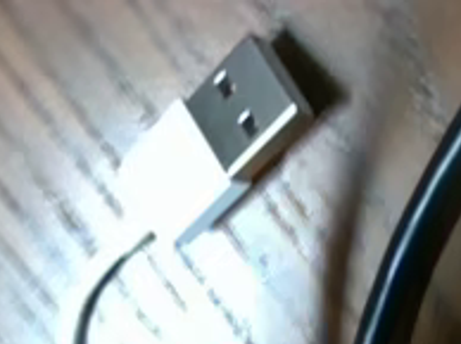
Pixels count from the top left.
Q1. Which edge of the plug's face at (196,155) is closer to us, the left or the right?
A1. right

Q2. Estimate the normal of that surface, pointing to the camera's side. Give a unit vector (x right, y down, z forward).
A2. [-0.48, 0.01, -0.88]

